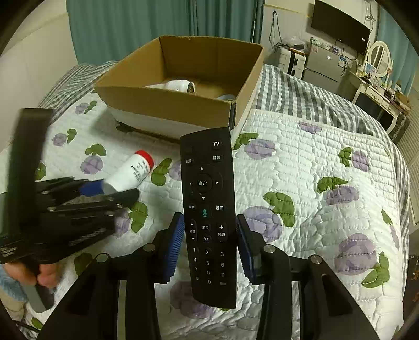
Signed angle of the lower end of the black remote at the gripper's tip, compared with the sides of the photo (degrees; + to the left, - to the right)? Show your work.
Ends: lower 214,309; upper 204,128
Result: -3

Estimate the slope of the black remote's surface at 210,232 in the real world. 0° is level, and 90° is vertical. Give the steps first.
Normal (right, down, forward): (-0.27, -0.20, -0.94)
Up: (-0.08, -0.59, -0.80)
Result: 26 degrees

